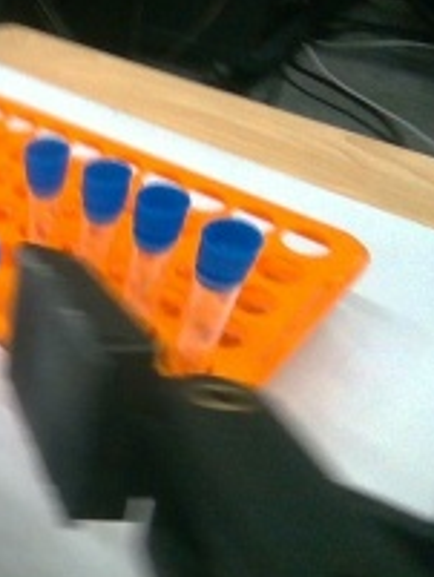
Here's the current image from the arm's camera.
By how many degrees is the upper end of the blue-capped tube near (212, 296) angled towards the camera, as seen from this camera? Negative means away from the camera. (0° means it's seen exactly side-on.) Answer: 50
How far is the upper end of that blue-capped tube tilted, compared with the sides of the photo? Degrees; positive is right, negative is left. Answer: 19
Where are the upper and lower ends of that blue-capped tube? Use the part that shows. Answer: (238, 219) and (186, 372)
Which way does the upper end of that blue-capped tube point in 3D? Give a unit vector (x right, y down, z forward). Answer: x=0.19, y=-0.63, z=-0.75
